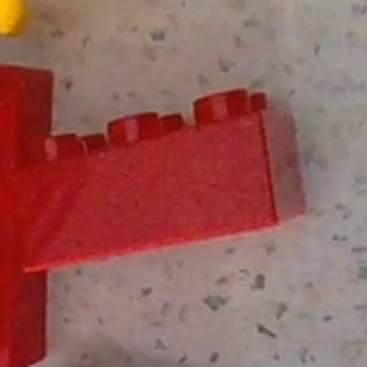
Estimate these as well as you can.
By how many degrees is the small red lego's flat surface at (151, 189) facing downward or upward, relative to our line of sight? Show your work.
Normal (right, down, forward): (-0.30, -0.05, -0.95)
Result: 3 degrees up

